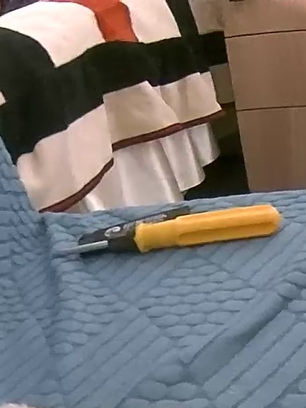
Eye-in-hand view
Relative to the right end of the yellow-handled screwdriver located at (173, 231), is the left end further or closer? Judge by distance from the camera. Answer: Further
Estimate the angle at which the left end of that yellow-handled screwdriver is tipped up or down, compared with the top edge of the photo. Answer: Down by 8°
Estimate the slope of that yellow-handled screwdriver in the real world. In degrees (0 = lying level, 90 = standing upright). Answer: 1°
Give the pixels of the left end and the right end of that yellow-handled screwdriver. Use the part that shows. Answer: (66, 248) and (281, 219)
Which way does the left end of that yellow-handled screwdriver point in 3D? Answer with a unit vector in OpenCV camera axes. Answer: (-0.91, 0.13, 0.40)
